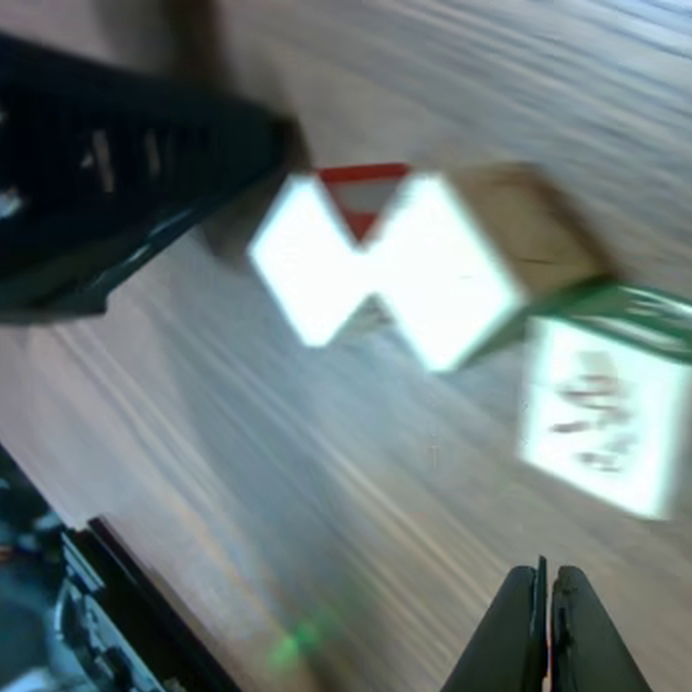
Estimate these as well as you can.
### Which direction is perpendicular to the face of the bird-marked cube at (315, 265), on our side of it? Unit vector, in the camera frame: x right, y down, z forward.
x=-0.75, y=0.30, z=-0.59

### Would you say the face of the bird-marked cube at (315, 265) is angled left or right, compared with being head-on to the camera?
left

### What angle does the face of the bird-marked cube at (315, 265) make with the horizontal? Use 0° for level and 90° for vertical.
2°

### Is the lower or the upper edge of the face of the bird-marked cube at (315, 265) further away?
lower

